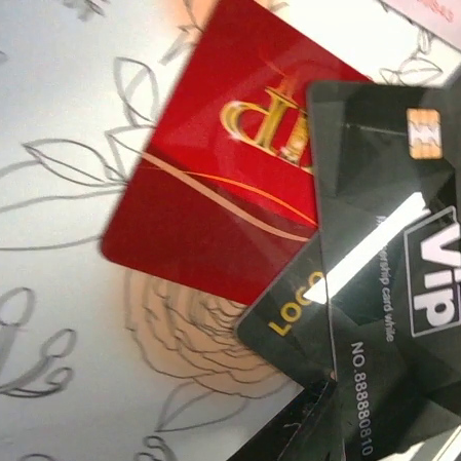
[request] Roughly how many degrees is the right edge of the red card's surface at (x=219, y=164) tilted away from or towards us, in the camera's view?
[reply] away by 8 degrees
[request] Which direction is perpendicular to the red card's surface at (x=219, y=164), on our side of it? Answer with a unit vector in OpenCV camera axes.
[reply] [0.16, 0.05, -0.99]
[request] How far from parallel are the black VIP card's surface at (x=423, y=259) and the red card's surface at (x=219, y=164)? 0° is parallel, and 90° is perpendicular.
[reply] 1 degree
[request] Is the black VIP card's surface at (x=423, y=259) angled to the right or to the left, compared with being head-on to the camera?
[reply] right
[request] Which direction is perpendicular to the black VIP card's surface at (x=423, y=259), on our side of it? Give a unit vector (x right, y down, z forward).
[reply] [0.15, 0.04, -0.99]
